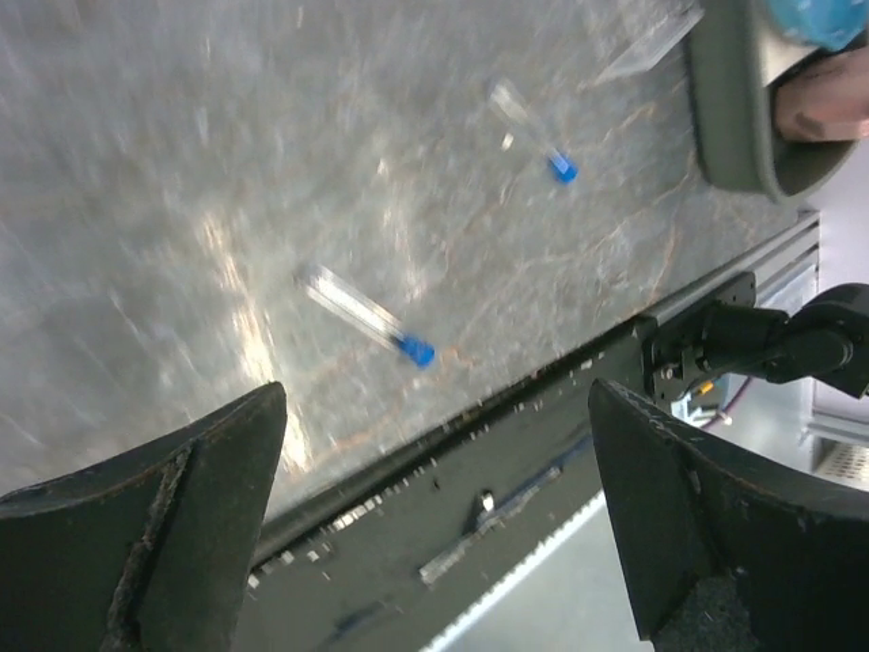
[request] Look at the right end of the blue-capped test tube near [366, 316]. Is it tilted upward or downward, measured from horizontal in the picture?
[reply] down
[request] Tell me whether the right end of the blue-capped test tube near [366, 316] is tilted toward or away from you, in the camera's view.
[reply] away
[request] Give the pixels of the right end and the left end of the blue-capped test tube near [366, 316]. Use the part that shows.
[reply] [432, 361] and [299, 269]
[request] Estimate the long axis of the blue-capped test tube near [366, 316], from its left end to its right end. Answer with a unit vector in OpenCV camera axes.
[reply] (0.65, 0.50, 0.57)
